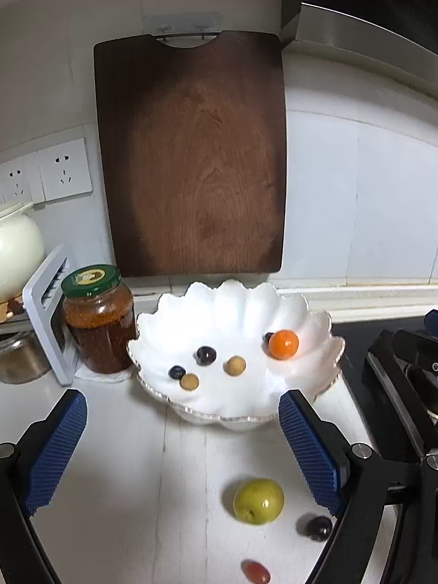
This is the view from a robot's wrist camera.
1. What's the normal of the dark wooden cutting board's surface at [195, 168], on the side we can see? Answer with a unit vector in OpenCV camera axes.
x=0.07, y=0.48, z=-0.88
